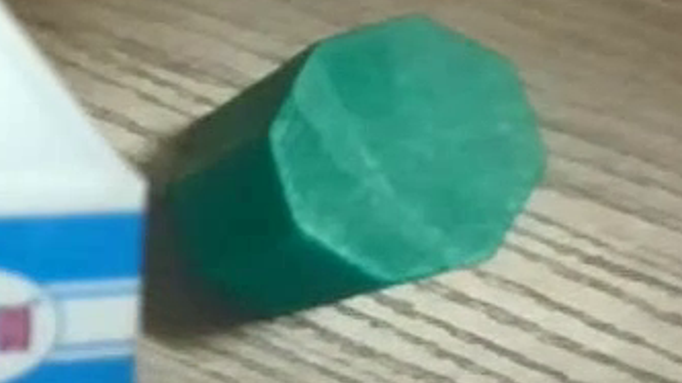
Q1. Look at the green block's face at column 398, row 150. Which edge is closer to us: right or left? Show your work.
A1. Normal (right, down, forward): x=0.35, y=-0.18, z=-0.92
Result: Left.

